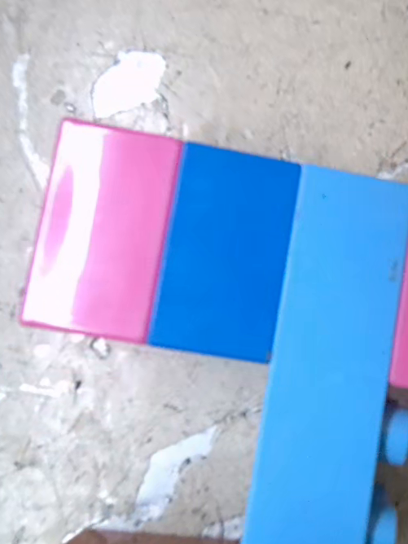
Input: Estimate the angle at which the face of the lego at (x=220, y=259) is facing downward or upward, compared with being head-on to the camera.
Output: upward by 8°
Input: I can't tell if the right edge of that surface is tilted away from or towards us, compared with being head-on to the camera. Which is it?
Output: towards us
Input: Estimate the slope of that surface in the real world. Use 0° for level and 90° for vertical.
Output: 1°
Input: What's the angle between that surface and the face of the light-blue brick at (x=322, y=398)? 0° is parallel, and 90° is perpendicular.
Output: 1°
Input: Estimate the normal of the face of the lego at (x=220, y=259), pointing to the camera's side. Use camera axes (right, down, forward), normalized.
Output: (-0.22, -0.11, -0.97)
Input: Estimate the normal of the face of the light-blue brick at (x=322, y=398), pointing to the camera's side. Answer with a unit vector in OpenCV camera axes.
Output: (-0.22, -0.13, -0.97)
